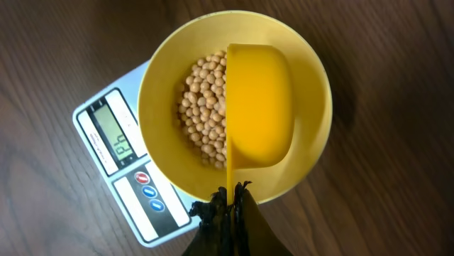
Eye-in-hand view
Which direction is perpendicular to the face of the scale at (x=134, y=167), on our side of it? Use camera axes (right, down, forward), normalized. (-0.16, 0.09, -0.98)
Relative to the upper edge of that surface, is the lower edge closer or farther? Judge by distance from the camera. farther
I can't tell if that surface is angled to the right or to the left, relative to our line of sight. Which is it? to the left
